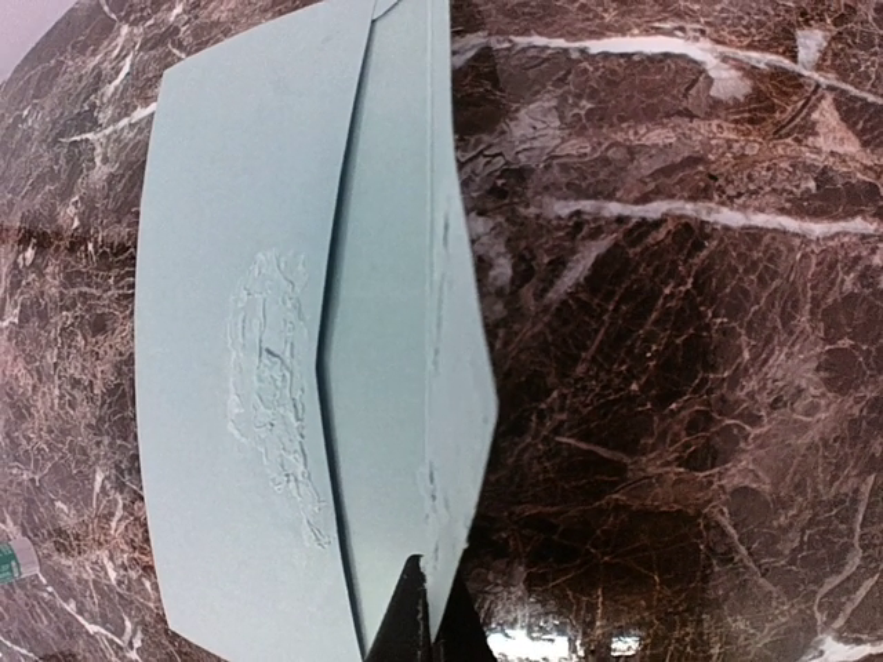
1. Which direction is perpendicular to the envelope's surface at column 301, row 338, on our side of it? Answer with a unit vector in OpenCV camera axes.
(-0.32, 0.00, -0.95)
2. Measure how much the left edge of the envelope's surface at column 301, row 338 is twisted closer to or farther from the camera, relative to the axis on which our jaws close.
20° farther from the camera
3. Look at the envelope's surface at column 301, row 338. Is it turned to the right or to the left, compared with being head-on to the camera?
to the left
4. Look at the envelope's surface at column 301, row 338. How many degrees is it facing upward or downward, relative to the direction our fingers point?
25° upward
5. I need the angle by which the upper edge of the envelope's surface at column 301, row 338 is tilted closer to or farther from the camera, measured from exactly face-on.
1° closer to the camera
